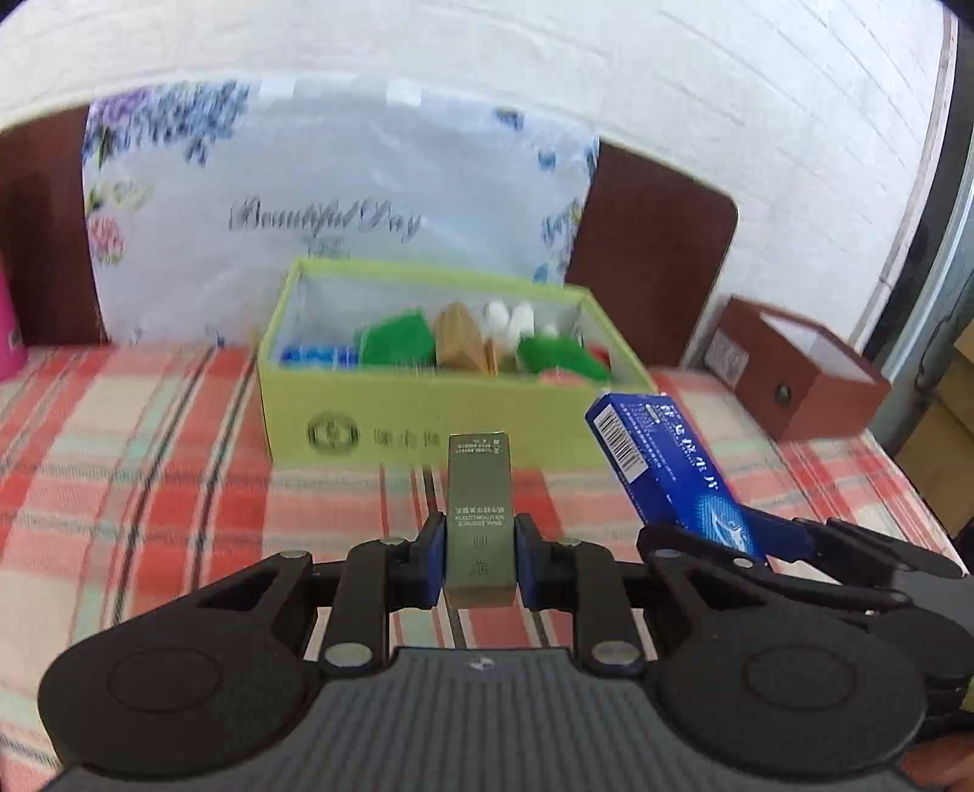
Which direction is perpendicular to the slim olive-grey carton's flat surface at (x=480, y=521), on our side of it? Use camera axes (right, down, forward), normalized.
x=-0.07, y=-0.74, z=-0.67

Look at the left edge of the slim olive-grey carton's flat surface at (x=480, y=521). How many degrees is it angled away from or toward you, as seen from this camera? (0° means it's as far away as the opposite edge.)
5 degrees away from me

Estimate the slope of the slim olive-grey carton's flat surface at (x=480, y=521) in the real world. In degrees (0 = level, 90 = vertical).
17 degrees

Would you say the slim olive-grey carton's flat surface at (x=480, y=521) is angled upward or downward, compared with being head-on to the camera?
upward

